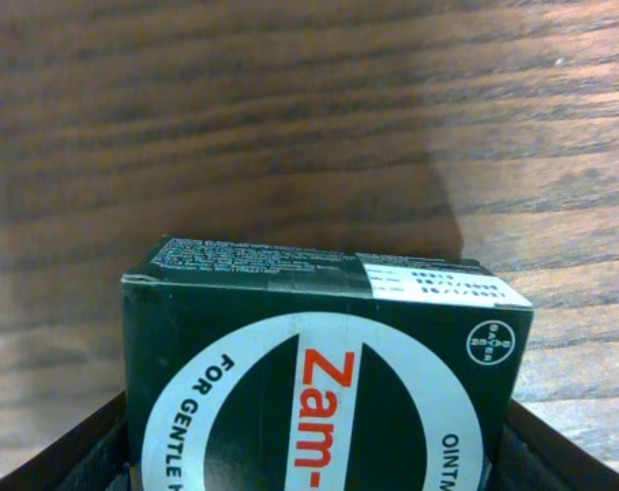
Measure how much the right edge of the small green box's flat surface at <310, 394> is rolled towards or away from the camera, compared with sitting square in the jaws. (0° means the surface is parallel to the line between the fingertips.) Away by 2°.
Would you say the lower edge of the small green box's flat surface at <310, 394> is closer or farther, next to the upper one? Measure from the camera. Farther.
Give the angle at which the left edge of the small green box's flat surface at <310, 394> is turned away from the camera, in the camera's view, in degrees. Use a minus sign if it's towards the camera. -4
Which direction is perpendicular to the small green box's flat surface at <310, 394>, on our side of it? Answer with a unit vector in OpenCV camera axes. (0.05, 0.25, -0.97)
